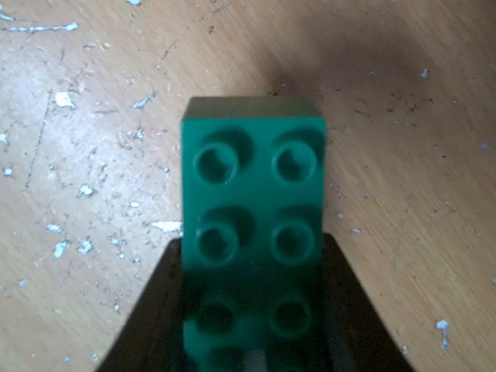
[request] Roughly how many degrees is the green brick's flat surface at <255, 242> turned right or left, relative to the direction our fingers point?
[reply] 3° right
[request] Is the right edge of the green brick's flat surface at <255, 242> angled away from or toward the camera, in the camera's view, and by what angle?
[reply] 5° away
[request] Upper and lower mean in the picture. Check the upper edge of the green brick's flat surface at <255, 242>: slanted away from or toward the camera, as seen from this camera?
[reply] toward
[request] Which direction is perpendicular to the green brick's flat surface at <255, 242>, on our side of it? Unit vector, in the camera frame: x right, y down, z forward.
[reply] x=0.06, y=0.37, z=-0.93
